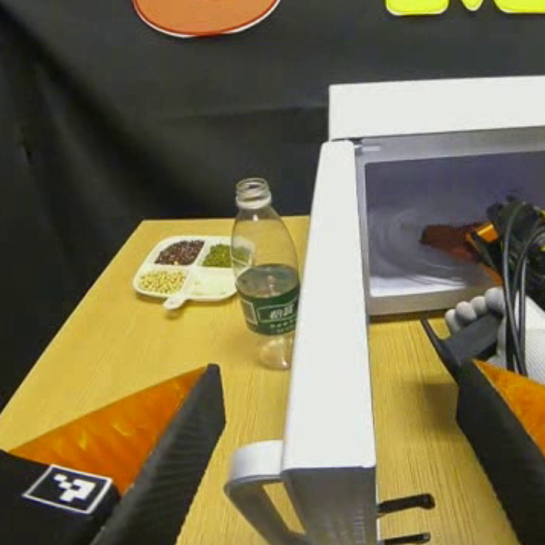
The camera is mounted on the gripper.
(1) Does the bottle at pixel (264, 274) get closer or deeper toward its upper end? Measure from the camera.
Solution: closer
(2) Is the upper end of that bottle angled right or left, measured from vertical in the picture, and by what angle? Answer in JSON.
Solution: {"direction": "left", "degrees": 9}
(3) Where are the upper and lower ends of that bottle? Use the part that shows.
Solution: (251, 178) and (281, 369)
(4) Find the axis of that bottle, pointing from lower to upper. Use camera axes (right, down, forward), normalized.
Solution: x=-0.11, y=-0.90, z=-0.42
